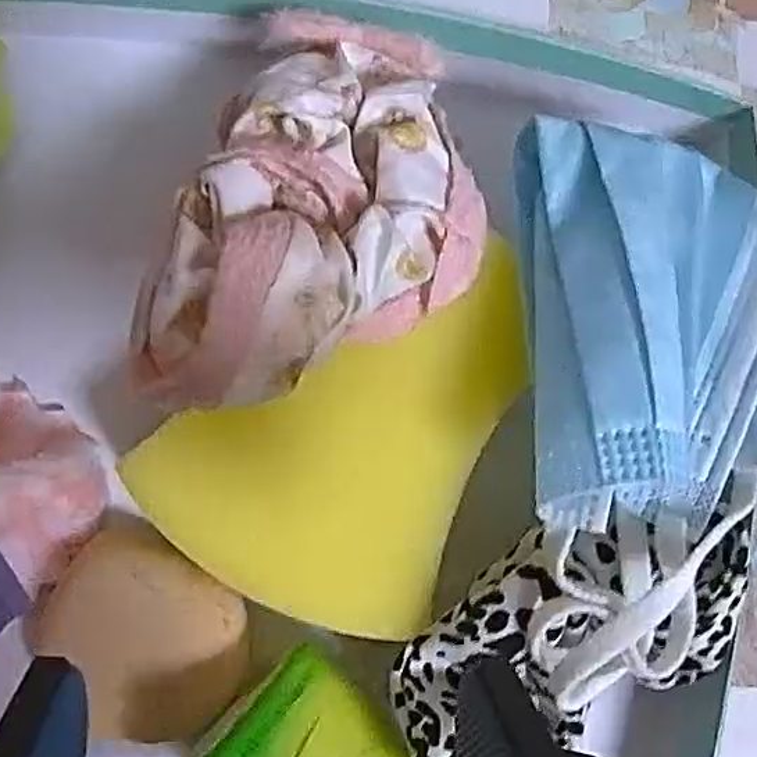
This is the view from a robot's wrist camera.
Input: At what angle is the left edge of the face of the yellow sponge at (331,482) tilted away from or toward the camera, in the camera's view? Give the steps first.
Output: Normal (right, down, forward): (0.09, -0.08, -0.99)
Result: toward by 2°
